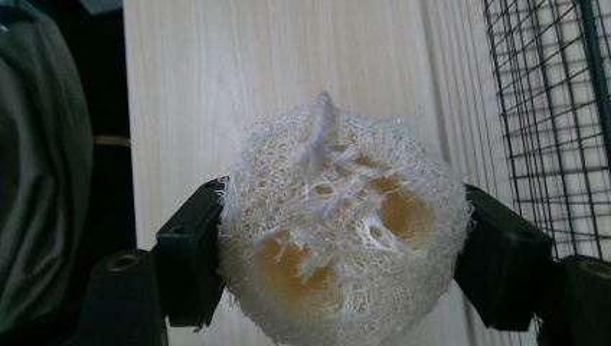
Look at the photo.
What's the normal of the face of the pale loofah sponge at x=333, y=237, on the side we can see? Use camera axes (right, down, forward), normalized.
(-0.07, 0.15, -0.99)
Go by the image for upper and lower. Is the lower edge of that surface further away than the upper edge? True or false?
True.
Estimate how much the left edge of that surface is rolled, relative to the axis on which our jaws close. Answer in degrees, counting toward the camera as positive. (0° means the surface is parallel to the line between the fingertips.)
-4
